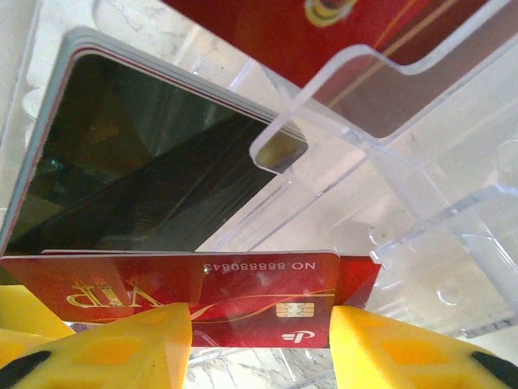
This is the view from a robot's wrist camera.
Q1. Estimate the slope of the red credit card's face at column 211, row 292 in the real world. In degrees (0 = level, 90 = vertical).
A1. 52°

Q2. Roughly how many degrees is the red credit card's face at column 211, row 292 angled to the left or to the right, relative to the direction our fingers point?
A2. 0°

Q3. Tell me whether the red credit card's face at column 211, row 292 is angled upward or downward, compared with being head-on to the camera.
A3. down

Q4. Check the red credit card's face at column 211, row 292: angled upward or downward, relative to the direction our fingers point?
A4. down

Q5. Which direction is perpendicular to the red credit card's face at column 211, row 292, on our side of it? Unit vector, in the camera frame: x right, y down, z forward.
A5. (-0.01, 0.62, -0.78)

